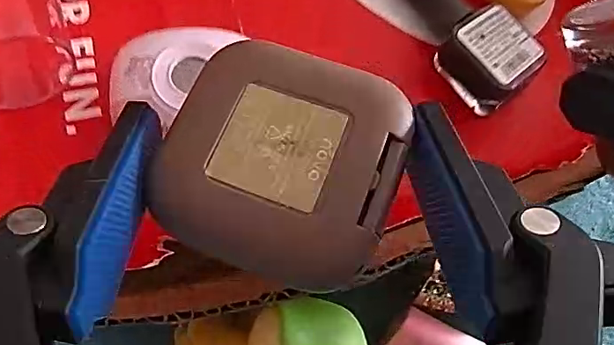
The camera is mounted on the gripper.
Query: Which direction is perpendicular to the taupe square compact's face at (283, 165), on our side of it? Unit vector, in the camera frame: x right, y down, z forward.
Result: [0.05, -0.22, -0.97]
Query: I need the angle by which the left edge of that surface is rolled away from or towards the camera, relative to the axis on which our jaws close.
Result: Away from the camera by 1 degree
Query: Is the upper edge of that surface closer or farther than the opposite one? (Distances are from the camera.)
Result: Farther
